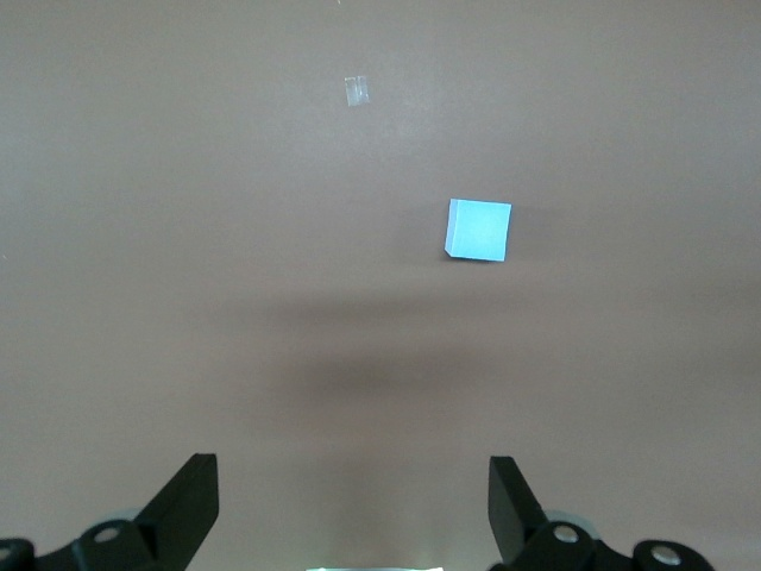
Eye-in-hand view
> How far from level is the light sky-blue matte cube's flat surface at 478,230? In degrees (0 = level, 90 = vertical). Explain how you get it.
Normal (right, down, forward): (-0.11, 0.38, -0.92)
Up: (-0.02, 0.21, -0.98)
Result: 12°
